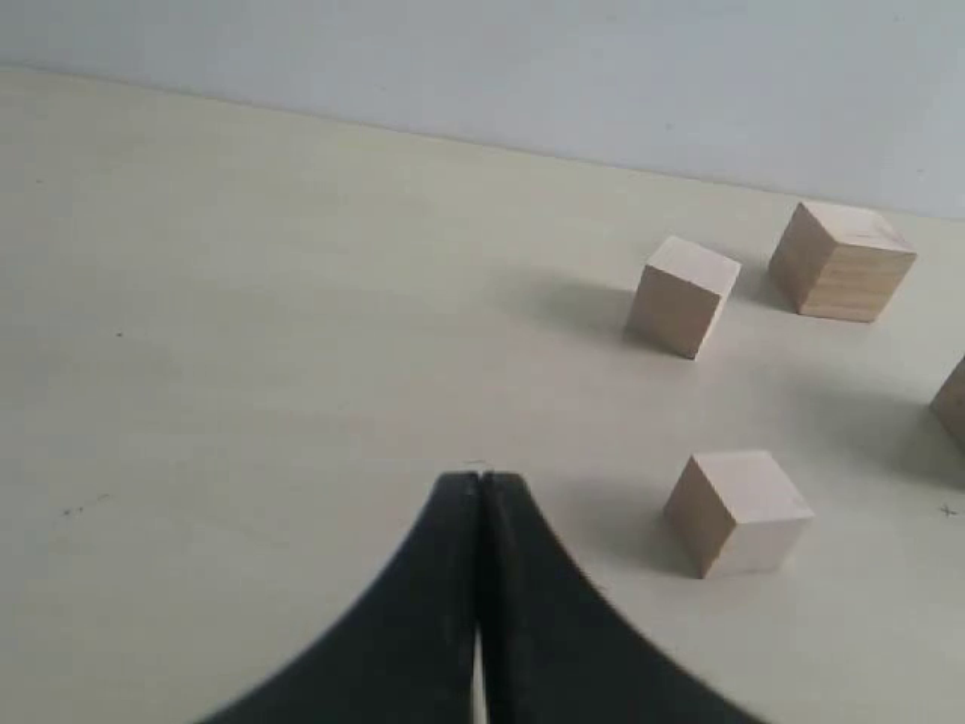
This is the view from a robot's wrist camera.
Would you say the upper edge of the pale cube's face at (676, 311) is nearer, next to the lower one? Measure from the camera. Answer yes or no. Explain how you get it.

Normal (right, down, forward): x=-0.53, y=0.48, z=-0.70
Result: yes

